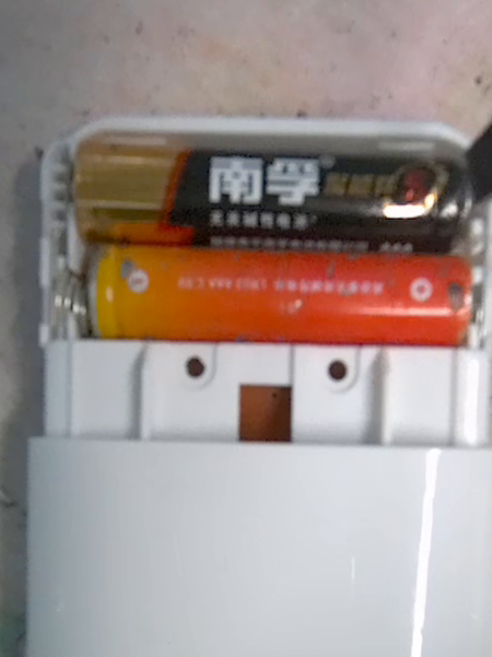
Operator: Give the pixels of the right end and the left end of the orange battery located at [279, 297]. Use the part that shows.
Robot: [473, 305] and [87, 290]
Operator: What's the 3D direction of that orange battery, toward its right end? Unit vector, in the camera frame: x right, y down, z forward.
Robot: x=1.00, y=0.04, z=-0.03
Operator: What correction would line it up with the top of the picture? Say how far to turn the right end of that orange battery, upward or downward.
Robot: Turn it 2° up.
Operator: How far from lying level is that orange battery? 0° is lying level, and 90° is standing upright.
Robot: 3°.
